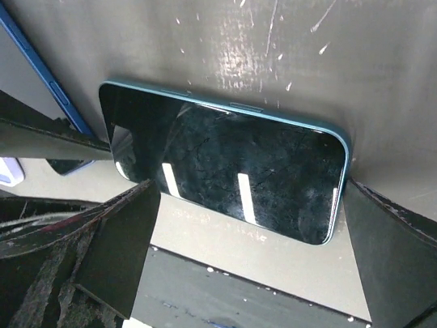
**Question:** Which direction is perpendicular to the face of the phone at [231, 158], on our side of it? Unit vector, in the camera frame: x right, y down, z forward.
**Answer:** (-0.52, 0.48, -0.70)

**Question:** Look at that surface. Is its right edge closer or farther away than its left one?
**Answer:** closer

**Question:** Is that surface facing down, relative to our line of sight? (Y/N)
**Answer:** Y

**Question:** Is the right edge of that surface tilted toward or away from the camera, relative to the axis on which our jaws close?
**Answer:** toward the camera

